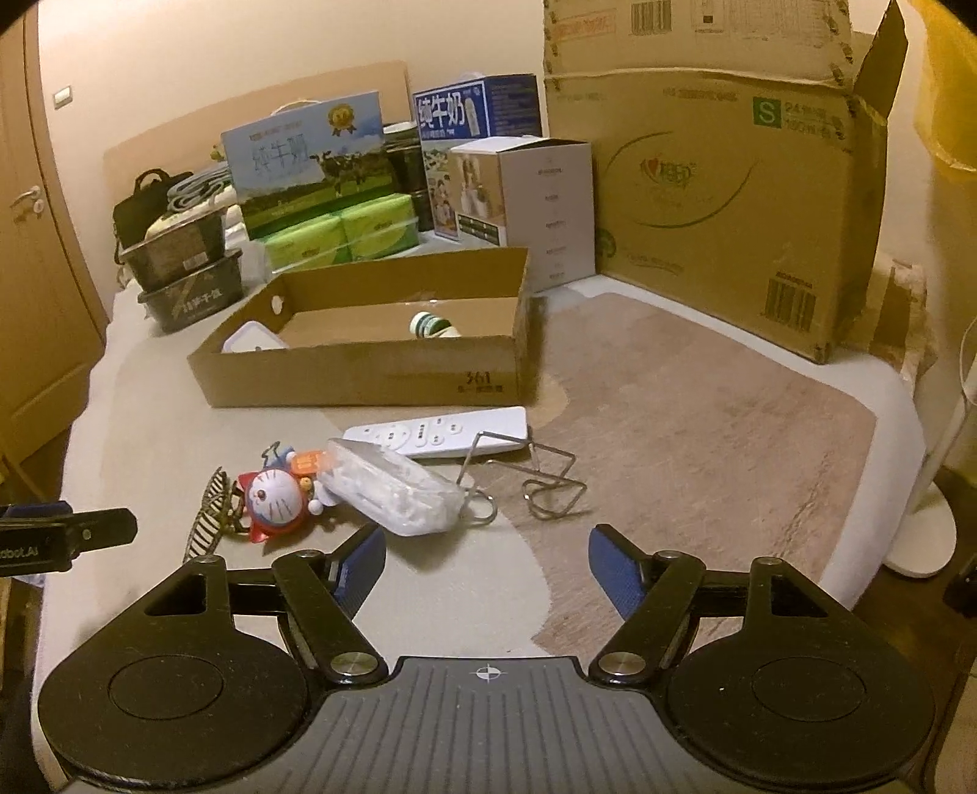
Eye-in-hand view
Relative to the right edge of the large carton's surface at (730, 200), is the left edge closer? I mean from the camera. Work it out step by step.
Normal (right, down, forward): x=-0.80, y=0.43, z=-0.42
Result: No
